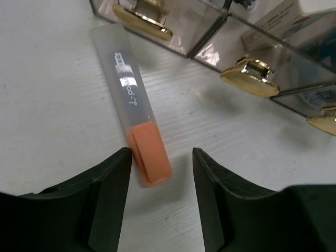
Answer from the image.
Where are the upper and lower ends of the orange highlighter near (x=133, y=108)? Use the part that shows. (x=104, y=24) and (x=160, y=183)
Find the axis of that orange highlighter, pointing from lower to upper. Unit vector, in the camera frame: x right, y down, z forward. x=-0.33, y=-0.94, z=0.03
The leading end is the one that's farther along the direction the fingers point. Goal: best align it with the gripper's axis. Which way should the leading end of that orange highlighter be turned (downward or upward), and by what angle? turn it down by 38°
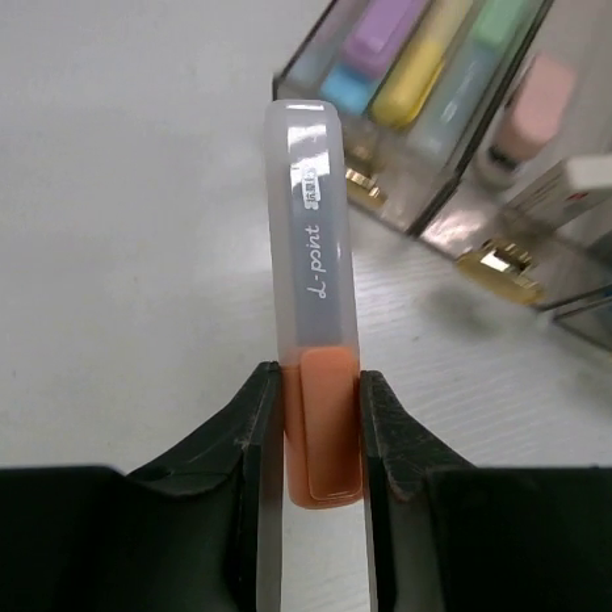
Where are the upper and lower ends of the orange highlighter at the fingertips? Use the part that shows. (x=302, y=99) and (x=329, y=507)
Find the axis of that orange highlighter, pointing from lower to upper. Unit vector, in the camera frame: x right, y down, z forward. x=-0.06, y=-0.99, z=0.16
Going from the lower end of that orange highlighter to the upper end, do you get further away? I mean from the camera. yes
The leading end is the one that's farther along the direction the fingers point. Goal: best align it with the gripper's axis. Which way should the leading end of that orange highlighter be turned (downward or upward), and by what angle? turn it down by 32°
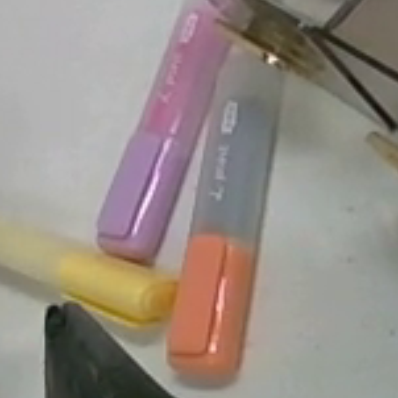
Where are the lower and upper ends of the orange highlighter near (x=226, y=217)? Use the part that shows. (x=202, y=381) and (x=251, y=51)
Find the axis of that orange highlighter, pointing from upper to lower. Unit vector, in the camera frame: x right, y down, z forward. x=-0.14, y=0.87, z=-0.48
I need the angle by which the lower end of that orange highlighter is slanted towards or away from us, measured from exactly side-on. towards by 29°
